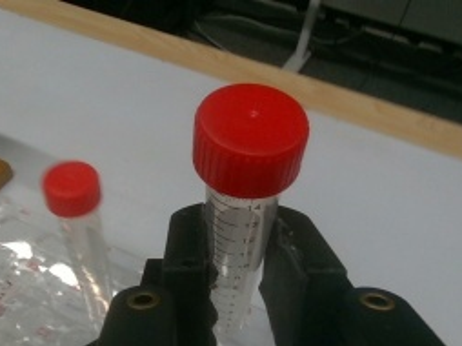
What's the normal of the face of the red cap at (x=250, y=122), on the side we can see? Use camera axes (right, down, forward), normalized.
[0.10, -0.63, -0.77]
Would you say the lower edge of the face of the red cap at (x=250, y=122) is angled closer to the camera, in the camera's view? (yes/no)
yes
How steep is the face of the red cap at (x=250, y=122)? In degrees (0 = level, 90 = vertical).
8°
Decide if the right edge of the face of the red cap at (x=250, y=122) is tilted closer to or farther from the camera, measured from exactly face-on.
farther
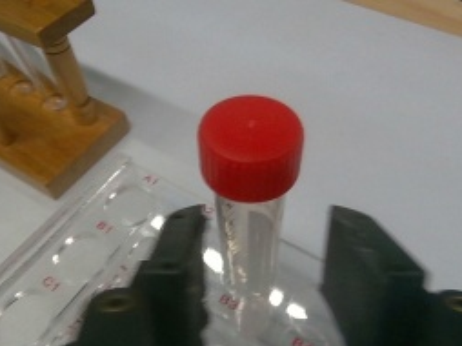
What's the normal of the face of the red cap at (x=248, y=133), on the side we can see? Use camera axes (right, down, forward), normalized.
[-0.07, -0.65, -0.76]
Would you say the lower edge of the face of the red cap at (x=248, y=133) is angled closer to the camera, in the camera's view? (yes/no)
yes
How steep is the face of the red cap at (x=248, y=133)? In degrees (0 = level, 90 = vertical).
3°
